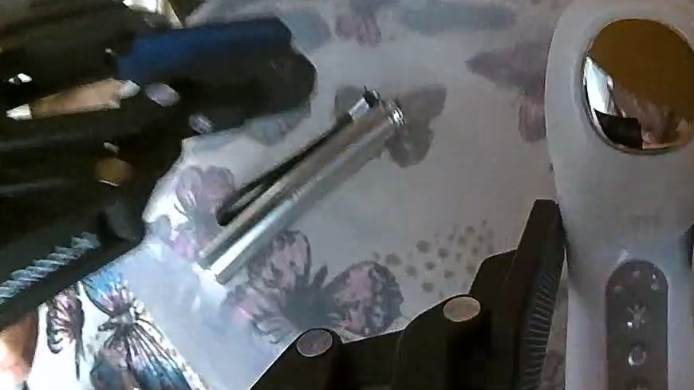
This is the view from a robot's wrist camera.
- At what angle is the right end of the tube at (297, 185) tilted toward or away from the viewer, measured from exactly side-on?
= away by 5 deg
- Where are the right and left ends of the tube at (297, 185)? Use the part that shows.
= (397, 103) and (204, 271)
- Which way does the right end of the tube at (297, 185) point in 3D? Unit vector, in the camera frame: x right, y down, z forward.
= x=0.76, y=-0.64, z=0.15
